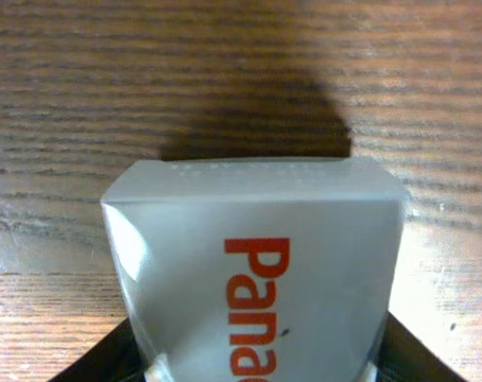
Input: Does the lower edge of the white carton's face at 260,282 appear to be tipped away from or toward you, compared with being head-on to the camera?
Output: Away.
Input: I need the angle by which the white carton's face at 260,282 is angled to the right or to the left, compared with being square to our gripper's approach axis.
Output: 0°.
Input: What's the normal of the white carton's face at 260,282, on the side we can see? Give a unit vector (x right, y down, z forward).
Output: x=-0.02, y=0.33, z=-0.94
